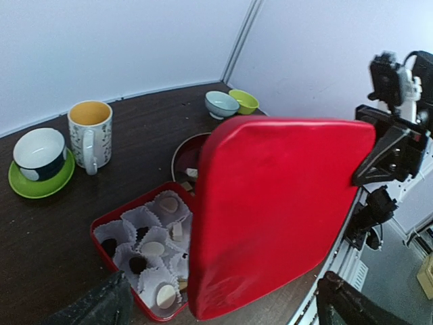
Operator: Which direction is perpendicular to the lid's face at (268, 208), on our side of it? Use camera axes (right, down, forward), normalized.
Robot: x=0.46, y=0.39, z=-0.80
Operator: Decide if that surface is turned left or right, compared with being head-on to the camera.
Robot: Right.
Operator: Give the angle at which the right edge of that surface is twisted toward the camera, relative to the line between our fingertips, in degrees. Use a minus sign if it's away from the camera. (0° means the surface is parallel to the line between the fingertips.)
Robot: -29
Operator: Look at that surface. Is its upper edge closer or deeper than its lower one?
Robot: Closer.
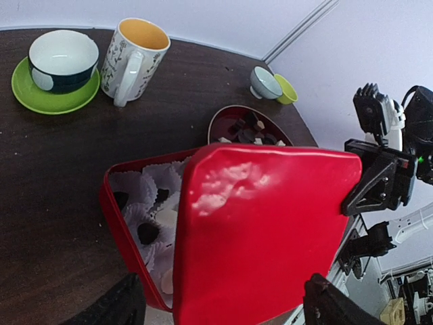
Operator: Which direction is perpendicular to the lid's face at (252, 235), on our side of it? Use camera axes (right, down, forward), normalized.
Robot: x=0.43, y=0.25, z=-0.87
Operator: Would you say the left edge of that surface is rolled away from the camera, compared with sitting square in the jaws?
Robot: No.
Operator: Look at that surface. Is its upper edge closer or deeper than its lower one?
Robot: Closer.
